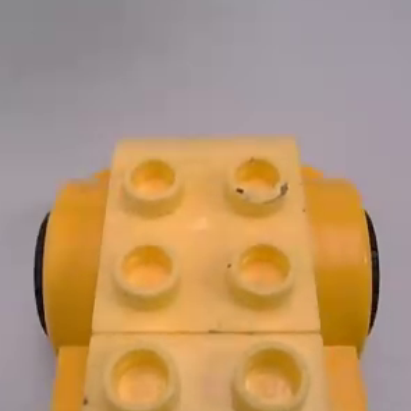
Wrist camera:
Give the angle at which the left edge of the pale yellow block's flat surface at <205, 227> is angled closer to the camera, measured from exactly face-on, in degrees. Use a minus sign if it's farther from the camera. -1
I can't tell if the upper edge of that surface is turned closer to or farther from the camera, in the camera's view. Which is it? Farther from the camera.
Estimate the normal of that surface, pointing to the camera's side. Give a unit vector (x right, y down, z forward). [-0.01, -0.59, -0.81]
